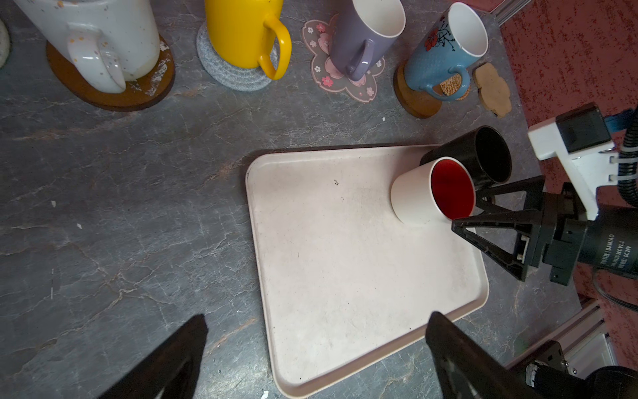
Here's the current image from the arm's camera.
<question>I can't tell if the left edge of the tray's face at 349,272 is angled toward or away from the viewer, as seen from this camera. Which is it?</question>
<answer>toward</answer>
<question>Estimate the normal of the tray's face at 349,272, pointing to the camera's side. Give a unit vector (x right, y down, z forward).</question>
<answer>x=0.38, y=-0.18, z=-0.91</answer>
